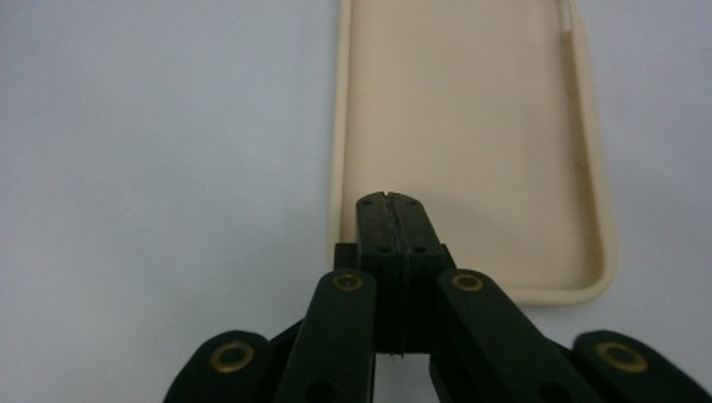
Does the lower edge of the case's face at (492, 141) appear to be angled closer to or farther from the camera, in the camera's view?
closer

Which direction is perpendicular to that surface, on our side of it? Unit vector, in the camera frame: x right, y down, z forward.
x=-0.06, y=-0.26, z=-0.96

